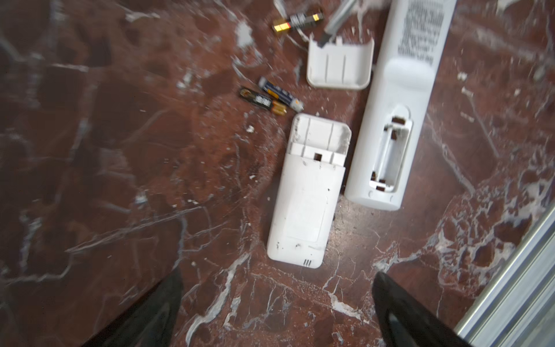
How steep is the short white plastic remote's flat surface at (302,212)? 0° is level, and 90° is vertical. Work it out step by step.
Normal (right, down, forward): [0.02, 0.11, -0.99]
Up: [0.02, 0.11, -0.99]
Result: 0°
